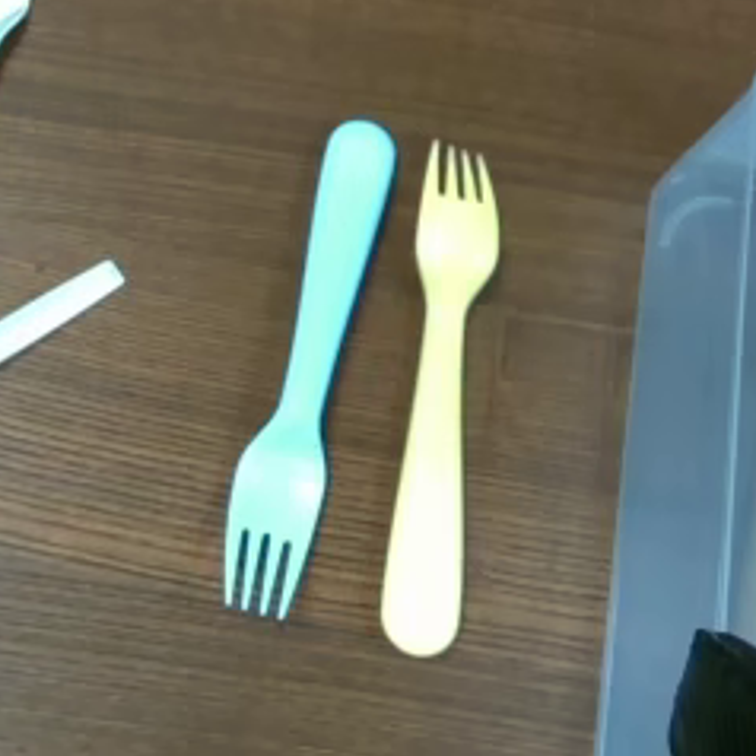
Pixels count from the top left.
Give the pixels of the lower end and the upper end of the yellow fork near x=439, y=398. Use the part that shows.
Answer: x=415, y=656 and x=462, y=145
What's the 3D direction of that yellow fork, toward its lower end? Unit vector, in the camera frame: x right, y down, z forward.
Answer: (-0.11, 0.95, -0.28)
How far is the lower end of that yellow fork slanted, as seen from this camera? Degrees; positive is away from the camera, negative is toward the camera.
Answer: -17
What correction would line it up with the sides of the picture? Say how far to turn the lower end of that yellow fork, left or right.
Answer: turn it 5 degrees right
